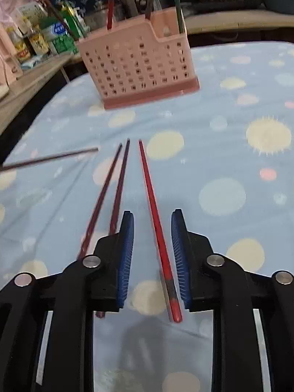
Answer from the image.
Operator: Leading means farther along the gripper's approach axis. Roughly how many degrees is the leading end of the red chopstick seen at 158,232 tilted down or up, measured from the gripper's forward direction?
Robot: 27° up
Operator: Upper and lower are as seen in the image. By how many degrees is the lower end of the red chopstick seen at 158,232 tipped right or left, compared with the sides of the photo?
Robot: 12° right
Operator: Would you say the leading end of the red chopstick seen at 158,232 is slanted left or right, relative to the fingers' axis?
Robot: left
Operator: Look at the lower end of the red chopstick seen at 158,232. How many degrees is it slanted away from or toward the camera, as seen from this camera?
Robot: 36° toward the camera
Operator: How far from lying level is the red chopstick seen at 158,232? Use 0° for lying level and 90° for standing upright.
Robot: 1°
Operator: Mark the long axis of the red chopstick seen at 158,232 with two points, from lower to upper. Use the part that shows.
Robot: 178,322 and 139,139
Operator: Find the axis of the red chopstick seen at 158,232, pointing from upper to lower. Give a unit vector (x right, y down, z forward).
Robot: x=0.14, y=0.76, z=-0.63
